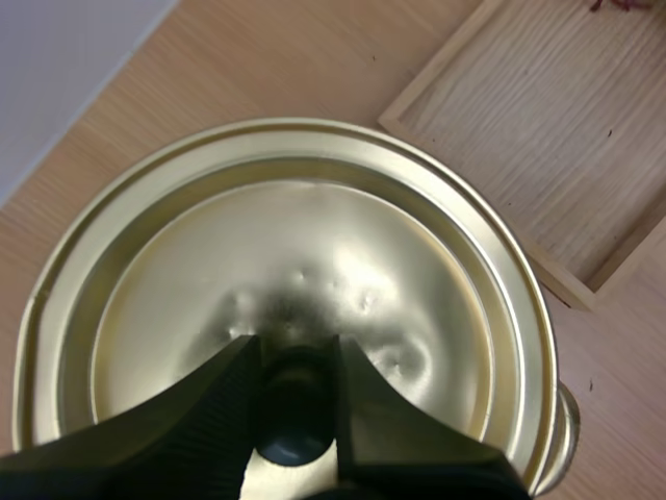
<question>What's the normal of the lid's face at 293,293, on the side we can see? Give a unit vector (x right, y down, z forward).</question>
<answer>[0.04, 0.01, -1.00]</answer>
